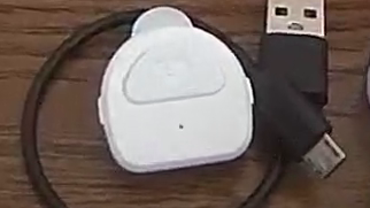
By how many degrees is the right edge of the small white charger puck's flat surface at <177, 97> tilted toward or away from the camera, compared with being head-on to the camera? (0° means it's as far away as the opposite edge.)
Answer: away by 5 deg
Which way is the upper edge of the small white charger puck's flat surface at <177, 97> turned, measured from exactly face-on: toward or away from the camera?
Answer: away
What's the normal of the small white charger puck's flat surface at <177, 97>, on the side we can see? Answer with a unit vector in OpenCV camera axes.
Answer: [0.09, -0.24, -0.97]
